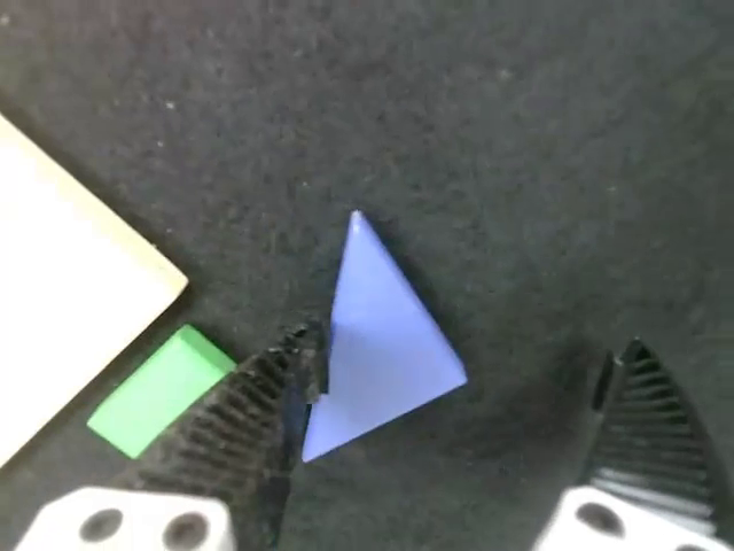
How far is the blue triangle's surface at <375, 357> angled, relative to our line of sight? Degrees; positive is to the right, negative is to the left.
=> -8
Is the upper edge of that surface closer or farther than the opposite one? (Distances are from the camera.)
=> closer
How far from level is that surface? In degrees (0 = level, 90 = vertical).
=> 12°
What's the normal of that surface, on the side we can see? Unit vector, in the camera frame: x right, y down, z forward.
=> (-0.14, 0.32, -0.94)
